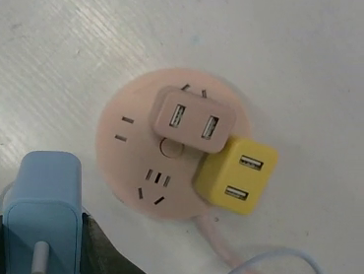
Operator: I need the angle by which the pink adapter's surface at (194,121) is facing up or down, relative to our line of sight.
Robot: 5 degrees down.
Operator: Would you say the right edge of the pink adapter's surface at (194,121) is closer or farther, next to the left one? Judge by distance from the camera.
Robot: Farther.
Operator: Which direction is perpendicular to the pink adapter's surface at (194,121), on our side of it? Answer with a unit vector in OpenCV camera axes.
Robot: x=0.12, y=0.12, z=-0.99
